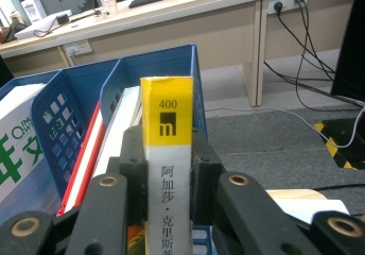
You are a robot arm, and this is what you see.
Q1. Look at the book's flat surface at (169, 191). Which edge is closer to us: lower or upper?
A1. Upper

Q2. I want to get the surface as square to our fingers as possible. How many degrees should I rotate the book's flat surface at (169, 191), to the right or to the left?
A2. Turn it 1° right

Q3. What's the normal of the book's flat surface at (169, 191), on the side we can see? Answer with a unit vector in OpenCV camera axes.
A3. (0.17, 0.18, -0.97)

